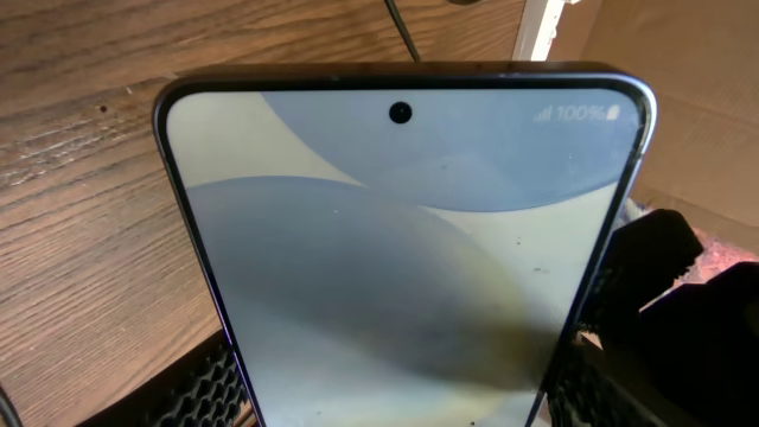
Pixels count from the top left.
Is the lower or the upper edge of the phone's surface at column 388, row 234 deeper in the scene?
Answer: lower
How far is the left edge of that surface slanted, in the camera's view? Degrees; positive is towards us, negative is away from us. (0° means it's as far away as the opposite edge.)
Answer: -1
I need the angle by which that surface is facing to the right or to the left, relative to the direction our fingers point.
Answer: left by 2 degrees
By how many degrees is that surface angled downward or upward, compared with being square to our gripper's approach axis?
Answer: down by 4 degrees
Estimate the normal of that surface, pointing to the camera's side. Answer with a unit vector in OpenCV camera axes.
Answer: x=-0.04, y=0.50, z=-0.87
